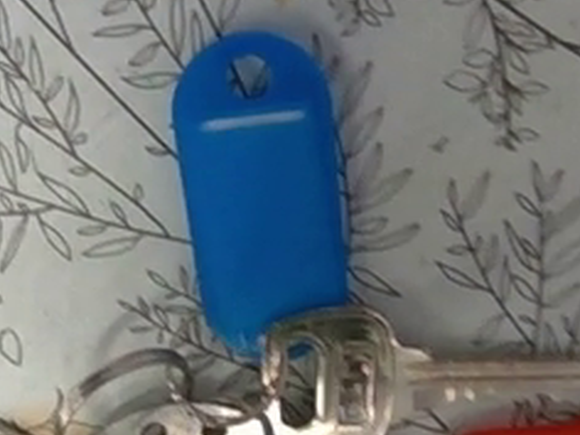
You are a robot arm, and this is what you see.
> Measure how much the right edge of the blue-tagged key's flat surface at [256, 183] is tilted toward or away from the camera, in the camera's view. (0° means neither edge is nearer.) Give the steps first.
Normal (right, down, forward): (-0.01, 0.31, -0.95)
Result: 2° toward the camera
